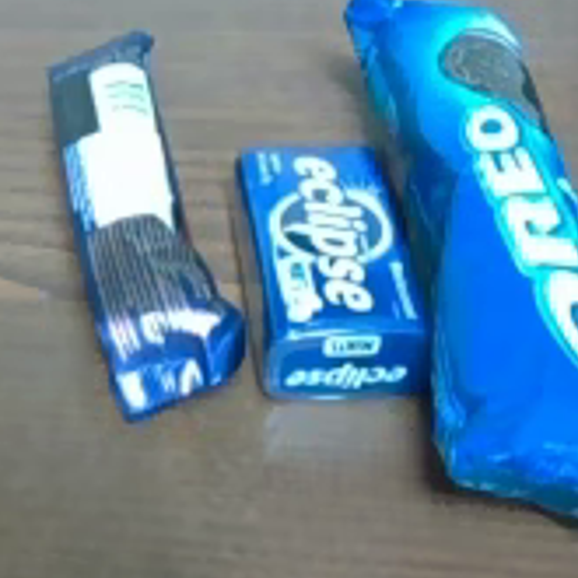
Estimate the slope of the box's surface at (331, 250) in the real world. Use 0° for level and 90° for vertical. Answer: 2°.
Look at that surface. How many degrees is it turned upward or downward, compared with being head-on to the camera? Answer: Upward by 49°.
